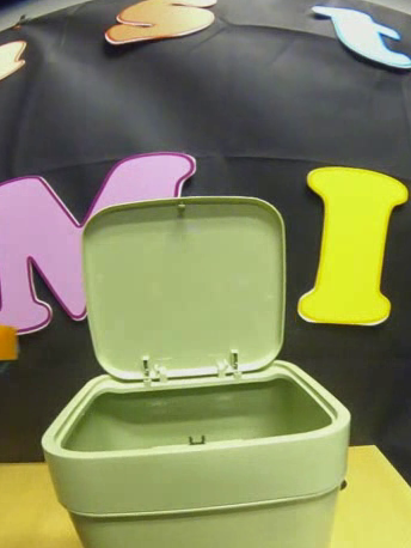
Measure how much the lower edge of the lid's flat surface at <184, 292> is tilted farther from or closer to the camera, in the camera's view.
farther by 6 deg

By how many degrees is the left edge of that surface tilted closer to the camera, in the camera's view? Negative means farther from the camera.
0

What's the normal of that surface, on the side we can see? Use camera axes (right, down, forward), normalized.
[0.06, 0.06, -1.00]

